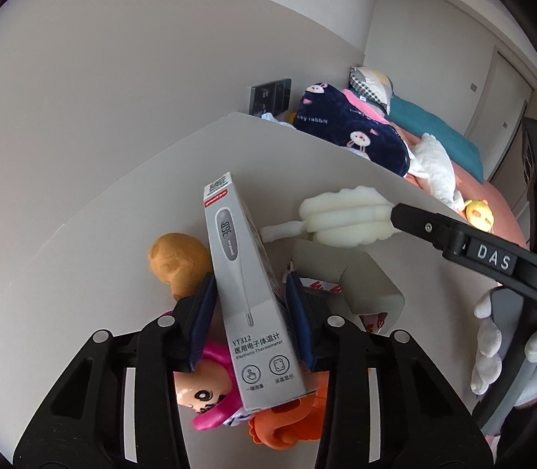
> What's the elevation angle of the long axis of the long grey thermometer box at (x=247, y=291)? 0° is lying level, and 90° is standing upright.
8°
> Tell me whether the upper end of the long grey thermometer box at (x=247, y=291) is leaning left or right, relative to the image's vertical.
left
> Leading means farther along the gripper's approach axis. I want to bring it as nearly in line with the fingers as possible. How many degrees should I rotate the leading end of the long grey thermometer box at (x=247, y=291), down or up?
turn it down by 28°
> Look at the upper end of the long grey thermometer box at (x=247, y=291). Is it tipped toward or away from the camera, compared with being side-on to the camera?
away from the camera
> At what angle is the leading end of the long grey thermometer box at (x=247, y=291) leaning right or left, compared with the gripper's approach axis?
left by 17°
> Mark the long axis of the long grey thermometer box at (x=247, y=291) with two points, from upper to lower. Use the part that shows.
(x=215, y=176) and (x=283, y=404)
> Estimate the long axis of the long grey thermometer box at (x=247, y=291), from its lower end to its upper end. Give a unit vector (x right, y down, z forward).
(-0.30, -0.68, 0.66)
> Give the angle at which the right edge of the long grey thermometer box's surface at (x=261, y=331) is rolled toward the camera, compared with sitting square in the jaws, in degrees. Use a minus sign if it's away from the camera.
22
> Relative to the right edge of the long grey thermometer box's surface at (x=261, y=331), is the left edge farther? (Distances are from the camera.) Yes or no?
yes
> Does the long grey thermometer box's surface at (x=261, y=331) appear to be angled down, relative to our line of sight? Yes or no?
no
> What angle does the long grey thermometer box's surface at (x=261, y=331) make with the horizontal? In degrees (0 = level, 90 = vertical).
27°
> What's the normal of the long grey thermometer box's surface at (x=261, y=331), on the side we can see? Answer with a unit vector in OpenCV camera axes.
(-0.32, -0.60, -0.73)
